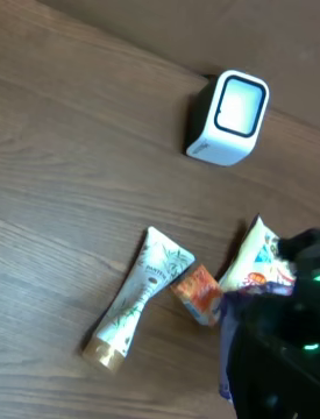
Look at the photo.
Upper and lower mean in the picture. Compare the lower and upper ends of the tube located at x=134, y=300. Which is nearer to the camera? lower
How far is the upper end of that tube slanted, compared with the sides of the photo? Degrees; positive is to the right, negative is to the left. 31
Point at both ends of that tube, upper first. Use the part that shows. x=172, y=237 and x=95, y=364
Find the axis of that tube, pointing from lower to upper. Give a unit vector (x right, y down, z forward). x=0.43, y=-0.69, z=0.58
